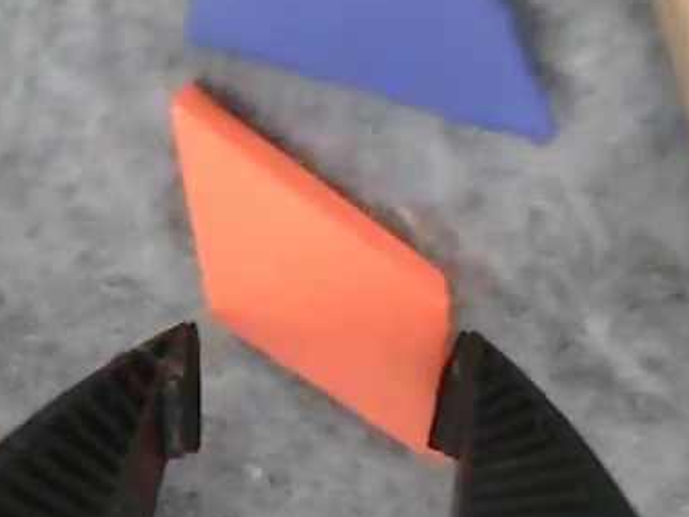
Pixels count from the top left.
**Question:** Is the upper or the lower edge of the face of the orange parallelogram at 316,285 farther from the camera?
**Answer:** Lower

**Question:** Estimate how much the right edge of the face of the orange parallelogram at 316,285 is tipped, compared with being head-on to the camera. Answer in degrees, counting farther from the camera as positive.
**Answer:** -5

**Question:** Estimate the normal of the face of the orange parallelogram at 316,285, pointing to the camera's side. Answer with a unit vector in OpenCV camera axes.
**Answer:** [-0.05, 0.58, -0.82]

